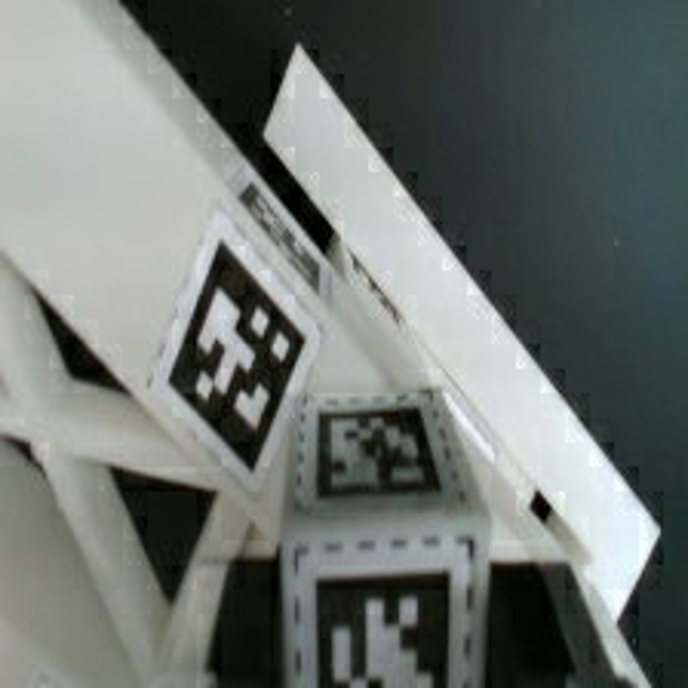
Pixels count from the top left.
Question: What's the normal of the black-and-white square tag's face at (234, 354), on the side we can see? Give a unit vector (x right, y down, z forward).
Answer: x=0.03, y=0.27, z=-0.96

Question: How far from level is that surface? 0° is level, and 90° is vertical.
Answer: 0 degrees

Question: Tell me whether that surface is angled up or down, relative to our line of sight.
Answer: Down

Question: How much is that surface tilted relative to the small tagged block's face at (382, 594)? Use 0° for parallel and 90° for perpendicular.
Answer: 2 degrees

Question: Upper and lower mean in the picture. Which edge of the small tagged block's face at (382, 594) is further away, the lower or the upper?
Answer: The lower edge

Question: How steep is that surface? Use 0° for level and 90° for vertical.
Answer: 2 degrees

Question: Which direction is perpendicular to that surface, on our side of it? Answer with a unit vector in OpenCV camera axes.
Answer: x=0.06, y=0.28, z=-0.96

